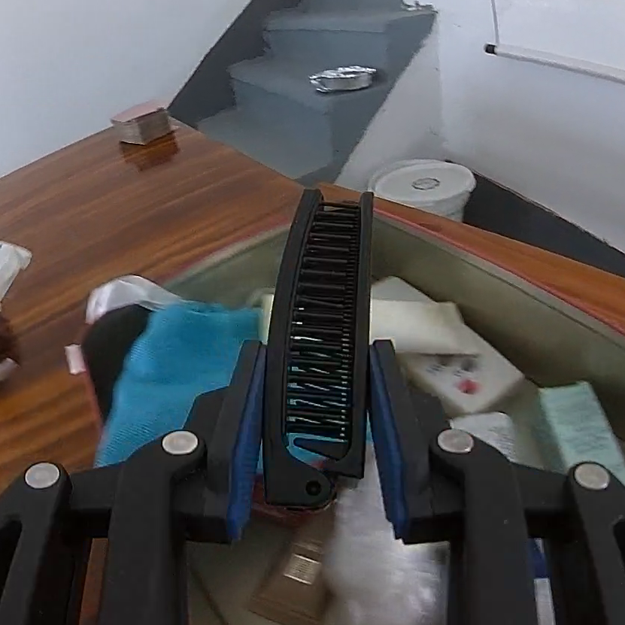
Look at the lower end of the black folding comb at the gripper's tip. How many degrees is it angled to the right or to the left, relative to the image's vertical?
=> 4° left.
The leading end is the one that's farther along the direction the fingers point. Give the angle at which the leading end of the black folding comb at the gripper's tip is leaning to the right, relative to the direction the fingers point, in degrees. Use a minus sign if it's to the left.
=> 5
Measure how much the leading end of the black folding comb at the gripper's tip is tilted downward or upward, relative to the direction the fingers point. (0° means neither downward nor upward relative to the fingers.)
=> 35° up.
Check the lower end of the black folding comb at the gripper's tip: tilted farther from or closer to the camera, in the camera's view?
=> Closer.
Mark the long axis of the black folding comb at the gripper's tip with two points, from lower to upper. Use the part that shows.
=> 305,511 and 330,190
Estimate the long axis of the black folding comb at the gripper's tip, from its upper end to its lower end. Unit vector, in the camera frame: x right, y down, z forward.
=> [-0.08, 0.86, -0.51]
